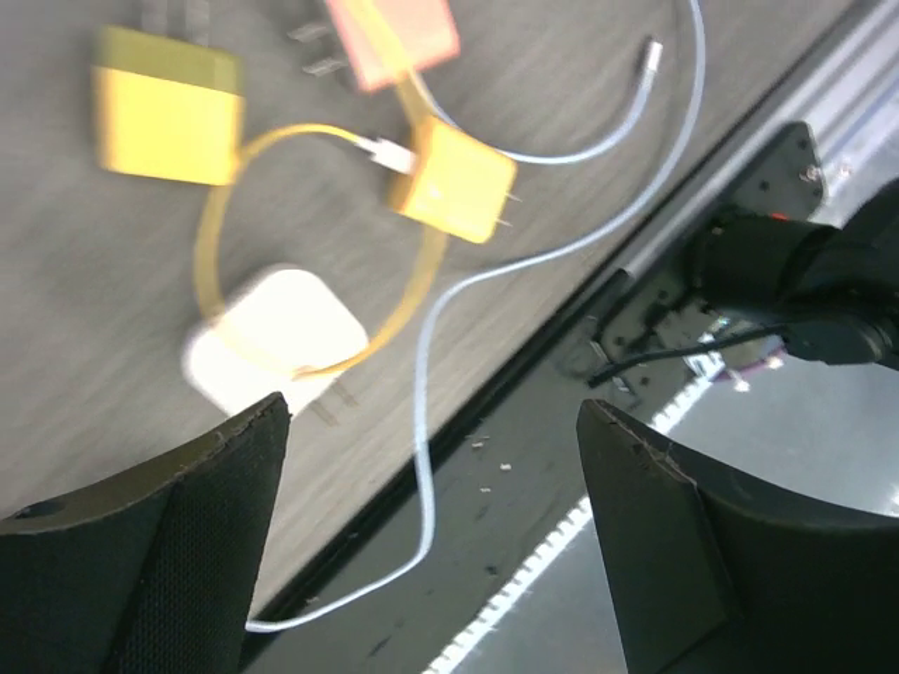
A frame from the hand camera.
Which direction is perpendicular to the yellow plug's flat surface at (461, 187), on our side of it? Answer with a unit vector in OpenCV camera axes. x=0.42, y=0.30, z=-0.86
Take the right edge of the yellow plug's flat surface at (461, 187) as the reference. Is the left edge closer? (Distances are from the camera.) yes
